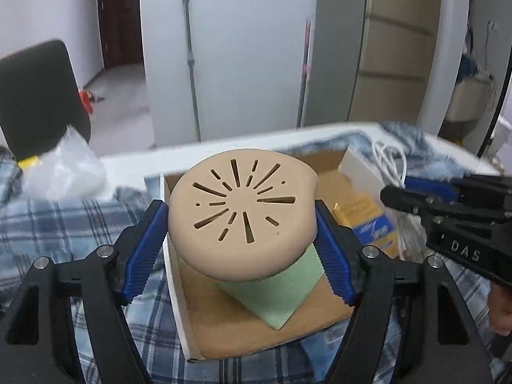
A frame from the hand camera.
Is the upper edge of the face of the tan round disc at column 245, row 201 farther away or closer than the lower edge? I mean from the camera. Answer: farther away
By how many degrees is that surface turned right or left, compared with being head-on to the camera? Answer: left by 5°
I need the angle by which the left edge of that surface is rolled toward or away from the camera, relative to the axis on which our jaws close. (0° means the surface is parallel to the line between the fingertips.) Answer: away by 6°
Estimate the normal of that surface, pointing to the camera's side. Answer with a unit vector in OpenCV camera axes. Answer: x=-0.04, y=-0.66, z=-0.75
